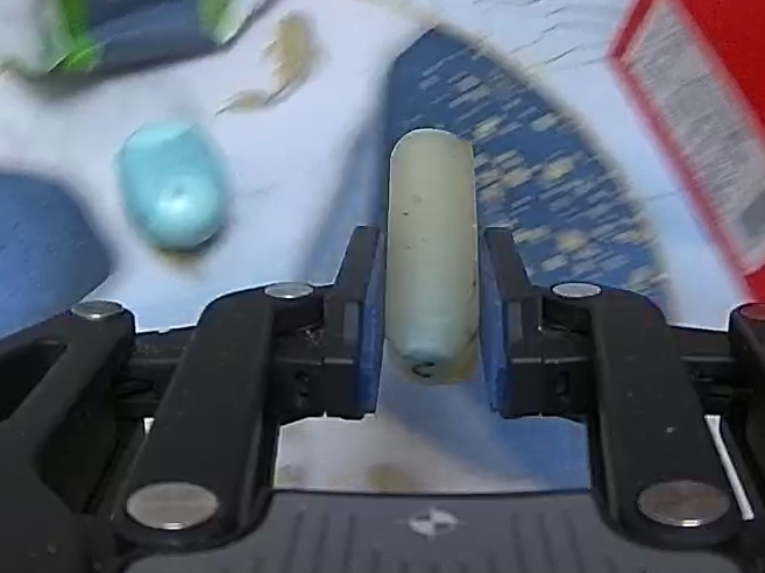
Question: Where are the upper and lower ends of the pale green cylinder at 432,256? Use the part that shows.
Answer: 434,128 and 430,383

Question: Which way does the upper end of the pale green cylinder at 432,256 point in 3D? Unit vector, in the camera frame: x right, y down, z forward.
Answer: (0.05, -0.91, 0.41)

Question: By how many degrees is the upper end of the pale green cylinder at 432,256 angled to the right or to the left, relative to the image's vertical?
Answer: Right by 1°.

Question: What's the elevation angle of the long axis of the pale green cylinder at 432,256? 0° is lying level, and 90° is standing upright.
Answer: 3°.

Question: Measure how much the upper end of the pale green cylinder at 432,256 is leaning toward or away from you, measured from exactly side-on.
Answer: Away by 27°.

